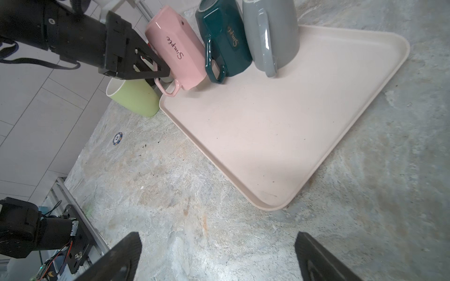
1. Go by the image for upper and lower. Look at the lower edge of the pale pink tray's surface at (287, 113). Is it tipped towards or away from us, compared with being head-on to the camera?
towards
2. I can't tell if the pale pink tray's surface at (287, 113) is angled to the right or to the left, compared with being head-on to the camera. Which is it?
left
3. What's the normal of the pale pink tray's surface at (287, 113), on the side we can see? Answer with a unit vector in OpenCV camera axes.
[-0.44, -0.42, -0.79]
